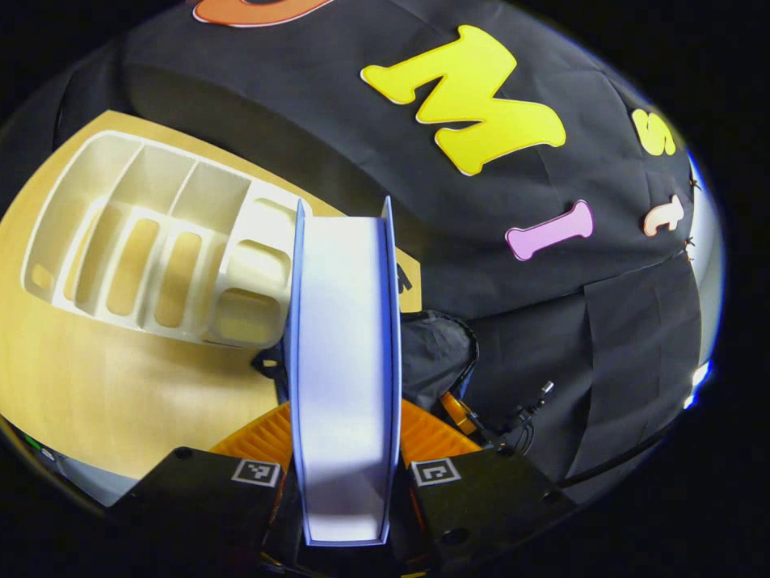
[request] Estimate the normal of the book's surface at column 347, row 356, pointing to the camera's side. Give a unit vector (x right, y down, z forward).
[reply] [0.18, -0.24, -0.95]
